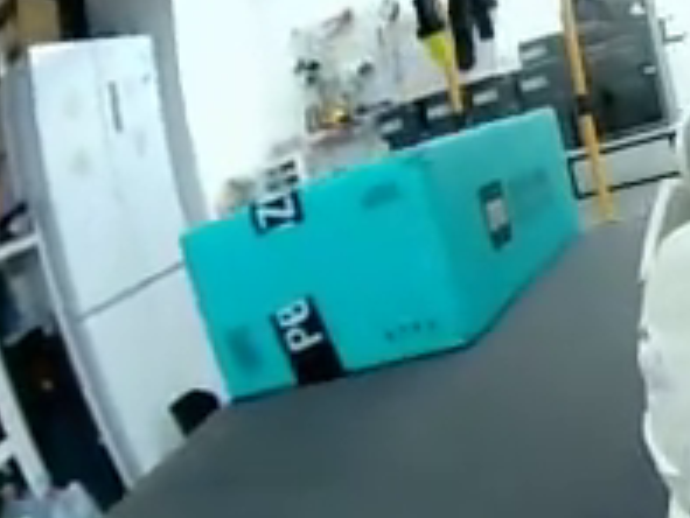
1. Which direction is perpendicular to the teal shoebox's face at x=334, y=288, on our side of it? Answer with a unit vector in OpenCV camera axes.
[-0.48, 0.26, -0.83]
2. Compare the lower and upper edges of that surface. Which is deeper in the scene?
Lower
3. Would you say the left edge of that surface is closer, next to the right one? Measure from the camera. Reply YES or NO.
NO
